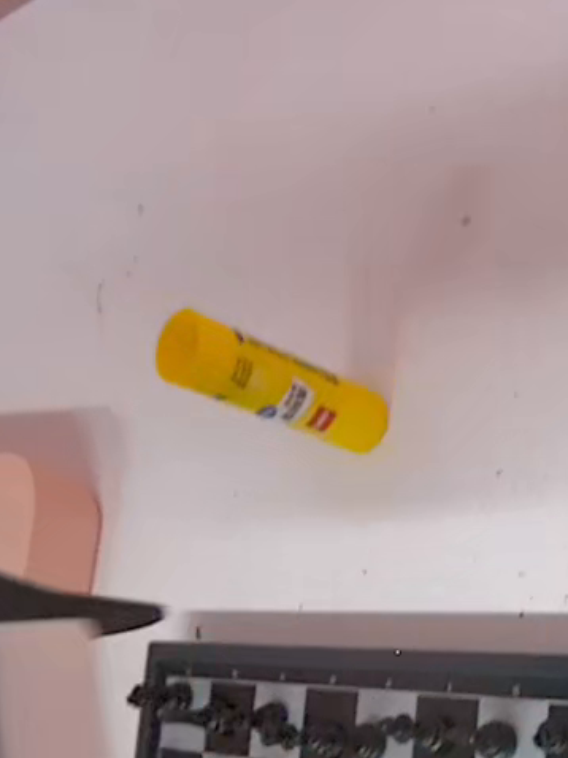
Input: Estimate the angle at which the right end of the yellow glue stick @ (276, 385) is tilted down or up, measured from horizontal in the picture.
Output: 23 deg down
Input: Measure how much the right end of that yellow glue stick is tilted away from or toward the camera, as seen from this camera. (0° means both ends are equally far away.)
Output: 38 deg away
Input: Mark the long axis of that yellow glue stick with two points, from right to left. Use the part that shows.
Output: (385, 432) and (160, 335)
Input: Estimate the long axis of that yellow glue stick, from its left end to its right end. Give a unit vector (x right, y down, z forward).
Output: x=0.73, y=0.30, z=0.61
